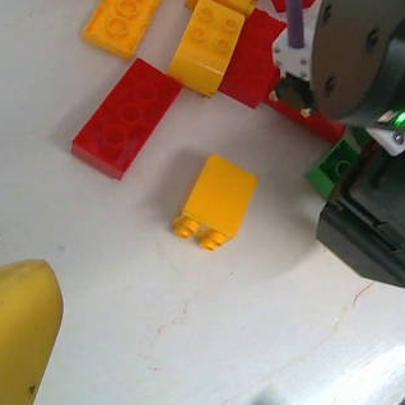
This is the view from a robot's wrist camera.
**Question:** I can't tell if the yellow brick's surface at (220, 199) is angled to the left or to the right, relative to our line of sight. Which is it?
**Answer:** right

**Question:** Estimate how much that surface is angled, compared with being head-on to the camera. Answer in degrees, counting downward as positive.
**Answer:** -13

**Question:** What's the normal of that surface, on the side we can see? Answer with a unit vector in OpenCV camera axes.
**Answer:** (0.22, -0.21, -0.95)

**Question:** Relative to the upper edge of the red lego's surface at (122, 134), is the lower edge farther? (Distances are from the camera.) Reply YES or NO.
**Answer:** NO

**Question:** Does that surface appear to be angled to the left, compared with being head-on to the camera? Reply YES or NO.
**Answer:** NO

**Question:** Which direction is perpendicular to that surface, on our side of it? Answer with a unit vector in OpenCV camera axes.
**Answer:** (0.29, -0.15, -0.95)

